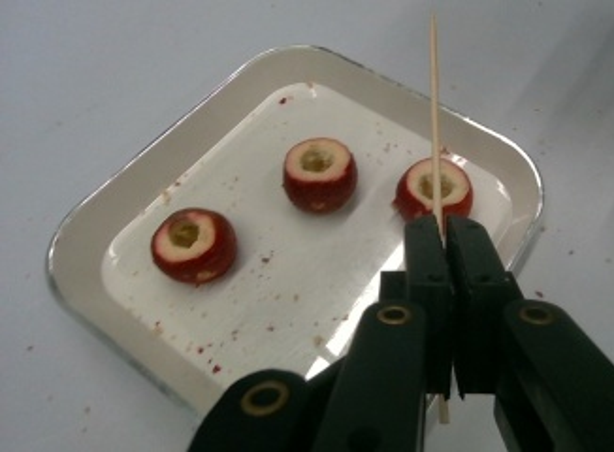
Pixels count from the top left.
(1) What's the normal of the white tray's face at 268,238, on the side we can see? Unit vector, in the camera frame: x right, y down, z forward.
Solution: x=-0.18, y=-0.46, z=-0.87
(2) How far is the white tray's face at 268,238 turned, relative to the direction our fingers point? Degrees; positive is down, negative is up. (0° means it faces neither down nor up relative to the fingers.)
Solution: -45
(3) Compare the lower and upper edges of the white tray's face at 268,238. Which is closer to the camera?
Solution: the lower edge
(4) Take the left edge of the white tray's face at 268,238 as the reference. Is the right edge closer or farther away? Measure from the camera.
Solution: closer
